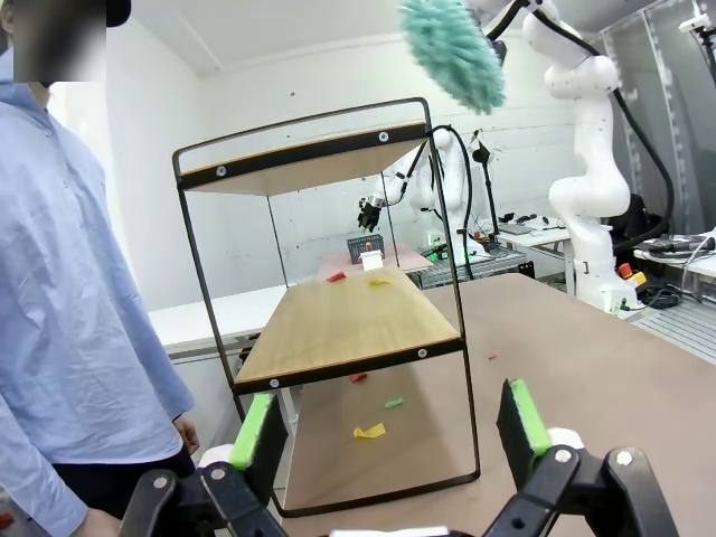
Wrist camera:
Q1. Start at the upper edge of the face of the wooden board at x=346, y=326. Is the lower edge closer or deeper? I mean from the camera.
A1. Closer

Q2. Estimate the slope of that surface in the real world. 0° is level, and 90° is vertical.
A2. 1°

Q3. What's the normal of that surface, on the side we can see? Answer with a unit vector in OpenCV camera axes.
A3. [-0.19, -0.97, -0.17]

